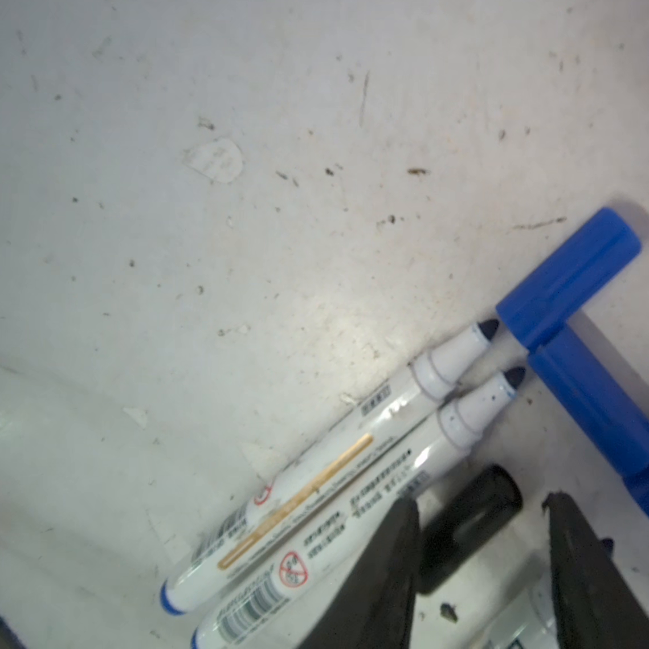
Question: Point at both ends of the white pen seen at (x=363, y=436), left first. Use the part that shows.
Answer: (x=164, y=608) and (x=497, y=320)

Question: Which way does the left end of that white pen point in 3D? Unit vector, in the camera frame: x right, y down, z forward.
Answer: (-0.66, 0.61, 0.43)

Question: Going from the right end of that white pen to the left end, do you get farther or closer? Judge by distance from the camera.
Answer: farther

